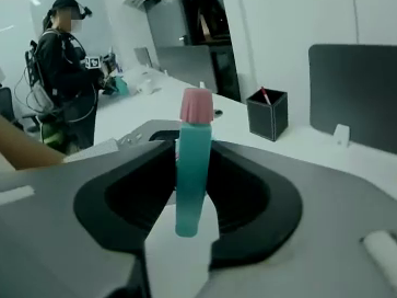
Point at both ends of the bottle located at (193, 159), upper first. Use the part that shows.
(199, 88) and (186, 237)
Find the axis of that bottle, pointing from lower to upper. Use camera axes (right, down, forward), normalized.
[0.08, -0.90, -0.43]
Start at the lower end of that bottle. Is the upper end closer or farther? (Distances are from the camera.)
closer
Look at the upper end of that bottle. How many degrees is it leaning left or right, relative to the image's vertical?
right by 5 degrees
